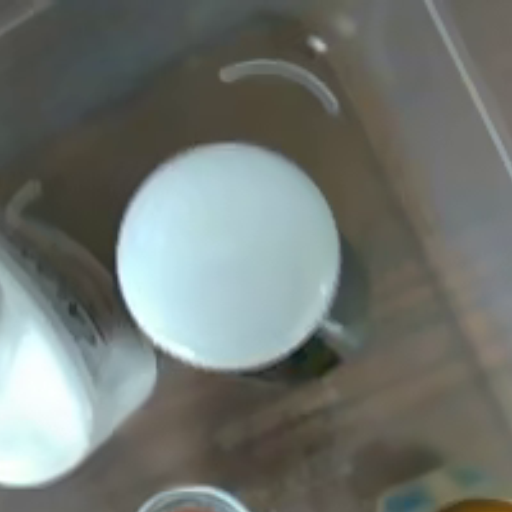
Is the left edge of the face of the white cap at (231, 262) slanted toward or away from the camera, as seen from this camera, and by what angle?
1° toward the camera
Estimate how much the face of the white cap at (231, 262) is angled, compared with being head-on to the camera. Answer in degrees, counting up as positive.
2
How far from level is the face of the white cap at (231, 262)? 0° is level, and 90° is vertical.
4°
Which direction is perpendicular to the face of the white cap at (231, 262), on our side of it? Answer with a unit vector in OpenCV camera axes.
(0.05, -0.05, -1.00)
